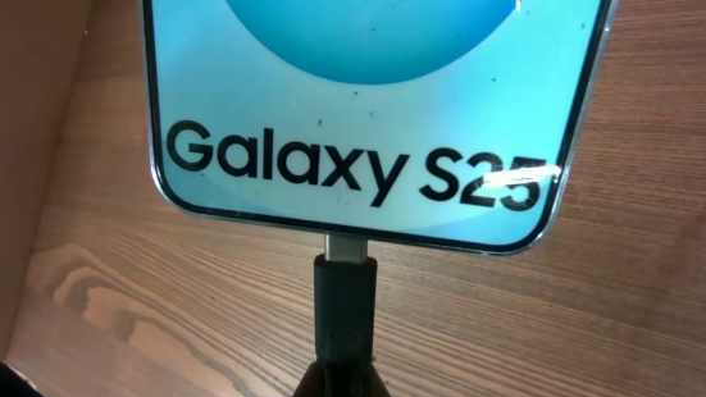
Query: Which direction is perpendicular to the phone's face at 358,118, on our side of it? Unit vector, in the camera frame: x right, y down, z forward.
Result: (-0.15, 0.23, -0.96)
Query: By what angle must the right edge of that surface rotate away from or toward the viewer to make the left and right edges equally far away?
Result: turn it away from the viewer by 8°
